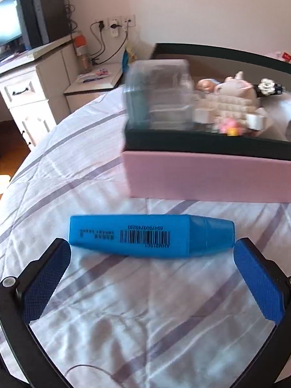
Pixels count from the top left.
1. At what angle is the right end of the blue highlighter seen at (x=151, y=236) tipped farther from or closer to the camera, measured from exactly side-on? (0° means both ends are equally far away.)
Closer to the camera by 6 degrees
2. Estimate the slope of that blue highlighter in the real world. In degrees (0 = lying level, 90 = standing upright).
2 degrees
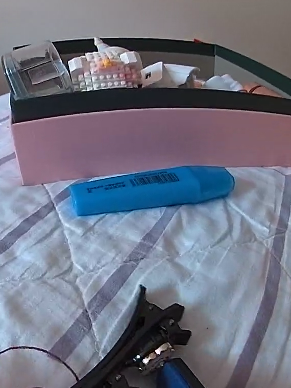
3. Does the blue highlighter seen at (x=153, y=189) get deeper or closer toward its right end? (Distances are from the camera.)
Deeper
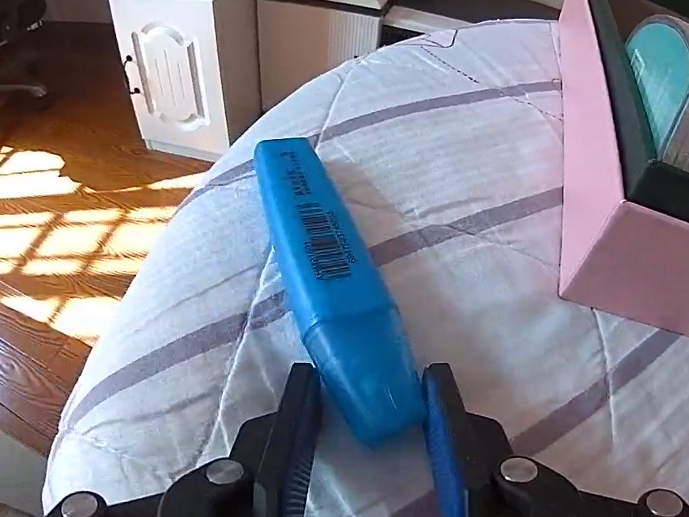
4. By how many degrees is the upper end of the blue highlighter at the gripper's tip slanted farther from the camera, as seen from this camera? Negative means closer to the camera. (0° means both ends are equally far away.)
39
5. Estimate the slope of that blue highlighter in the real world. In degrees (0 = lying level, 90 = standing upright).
2 degrees
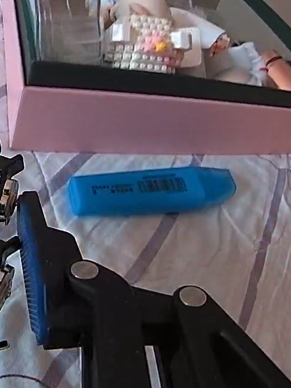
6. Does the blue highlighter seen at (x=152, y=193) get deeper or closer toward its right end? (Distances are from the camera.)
Deeper
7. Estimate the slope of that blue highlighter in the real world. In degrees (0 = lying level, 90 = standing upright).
4 degrees
